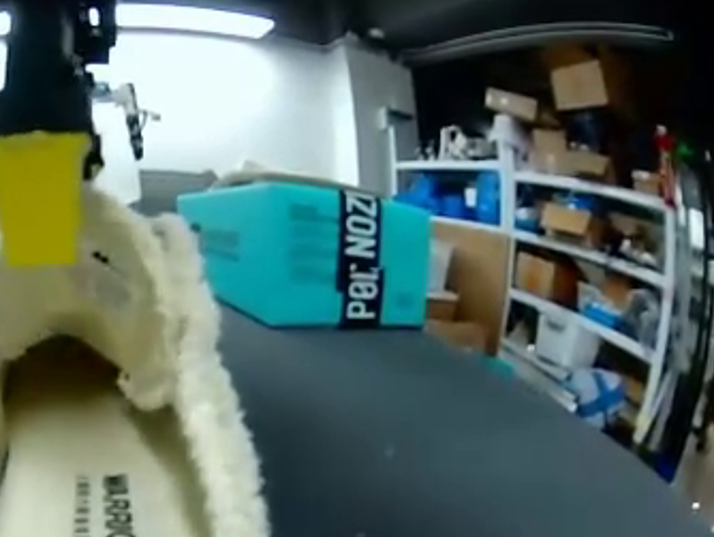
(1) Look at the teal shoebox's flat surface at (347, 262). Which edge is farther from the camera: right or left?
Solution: Right
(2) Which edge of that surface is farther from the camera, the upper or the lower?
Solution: Lower
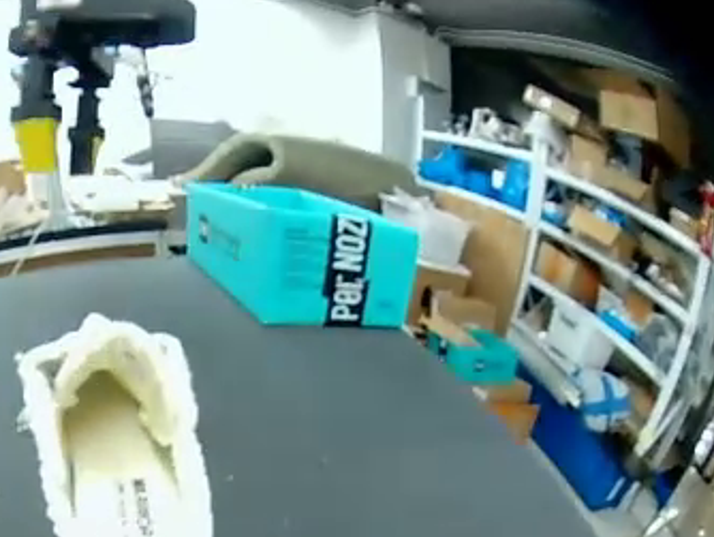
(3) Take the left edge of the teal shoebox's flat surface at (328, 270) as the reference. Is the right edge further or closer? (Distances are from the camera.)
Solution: Further
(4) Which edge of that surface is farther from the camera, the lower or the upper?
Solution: Lower
